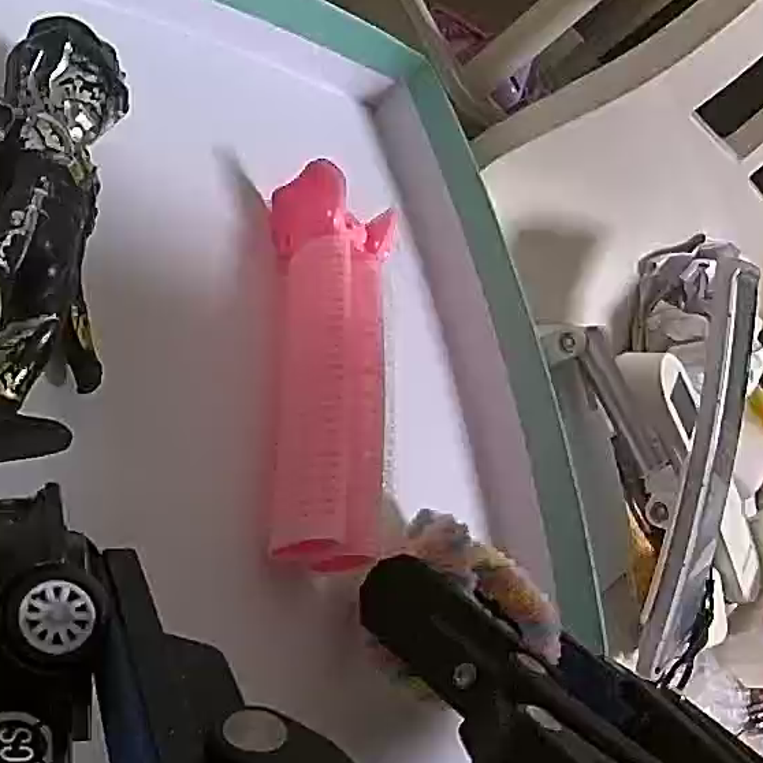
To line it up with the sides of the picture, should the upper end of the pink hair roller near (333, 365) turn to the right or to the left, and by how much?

turn it left by 1°

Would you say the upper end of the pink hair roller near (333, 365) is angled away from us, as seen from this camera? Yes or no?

yes

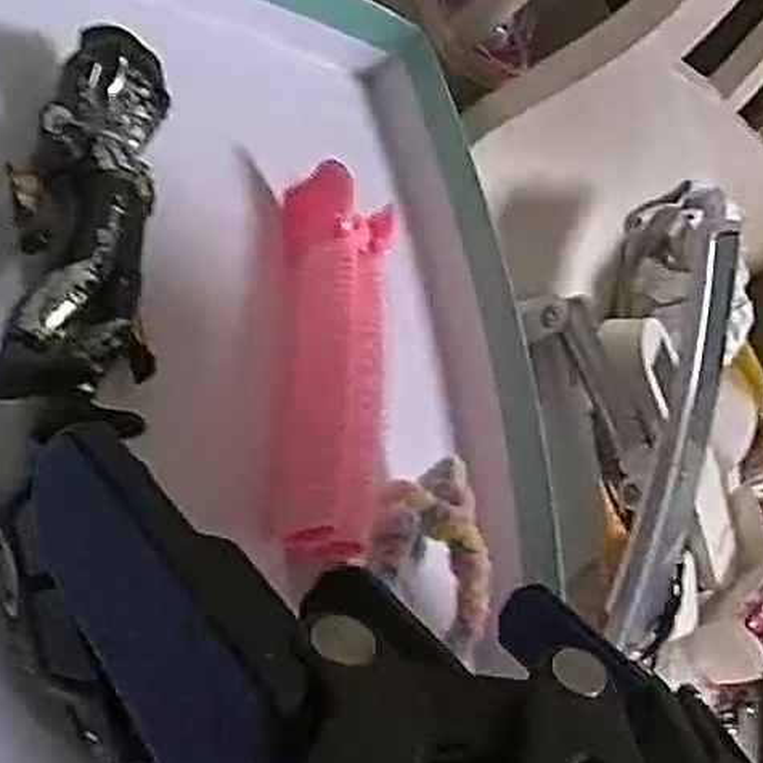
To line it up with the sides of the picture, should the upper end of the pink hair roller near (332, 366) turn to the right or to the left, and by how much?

turn it left by 3°

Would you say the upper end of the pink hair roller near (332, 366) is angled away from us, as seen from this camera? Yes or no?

yes

